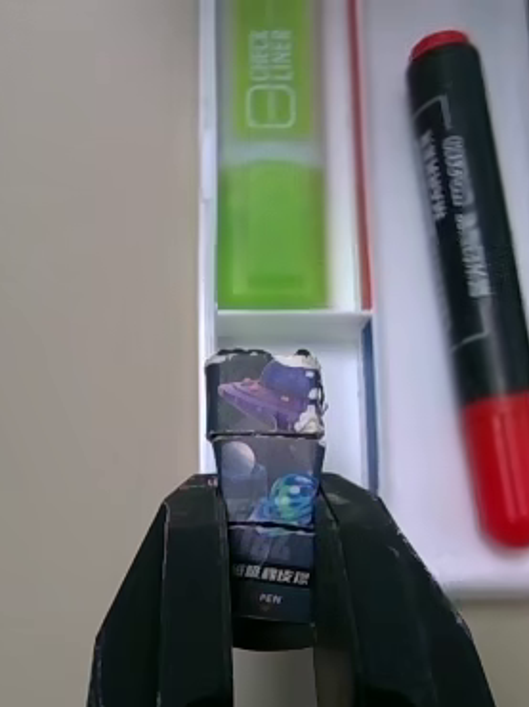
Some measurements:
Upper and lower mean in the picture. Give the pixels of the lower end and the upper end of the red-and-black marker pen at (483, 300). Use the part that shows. (522, 547) and (439, 32)
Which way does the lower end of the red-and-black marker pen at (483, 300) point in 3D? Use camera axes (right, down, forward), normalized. (0.11, 0.95, -0.29)
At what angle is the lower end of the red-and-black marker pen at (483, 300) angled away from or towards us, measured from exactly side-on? 20 deg towards.
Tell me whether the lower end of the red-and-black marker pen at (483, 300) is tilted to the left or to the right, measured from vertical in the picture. Right.
